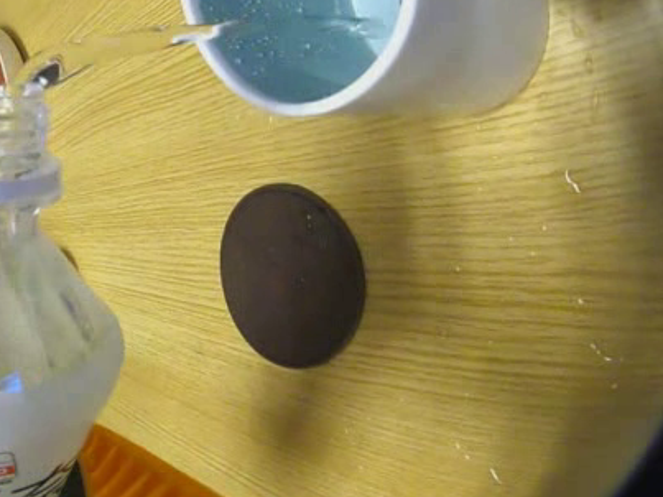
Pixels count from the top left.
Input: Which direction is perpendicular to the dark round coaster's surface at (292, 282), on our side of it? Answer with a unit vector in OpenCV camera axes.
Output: [-0.57, 0.20, -0.80]
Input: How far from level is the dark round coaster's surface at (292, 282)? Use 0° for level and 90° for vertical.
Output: 2 deg.
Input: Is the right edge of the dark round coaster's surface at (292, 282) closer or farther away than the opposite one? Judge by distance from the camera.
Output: Closer.
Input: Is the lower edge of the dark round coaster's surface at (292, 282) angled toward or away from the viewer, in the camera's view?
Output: Away.
